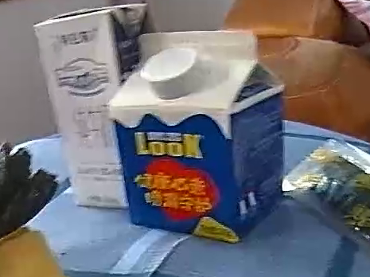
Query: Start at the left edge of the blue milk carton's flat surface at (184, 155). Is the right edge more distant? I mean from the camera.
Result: nope
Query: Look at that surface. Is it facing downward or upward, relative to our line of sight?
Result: downward
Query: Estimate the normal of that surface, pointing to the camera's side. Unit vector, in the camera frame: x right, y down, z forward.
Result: (-0.49, 0.27, -0.83)
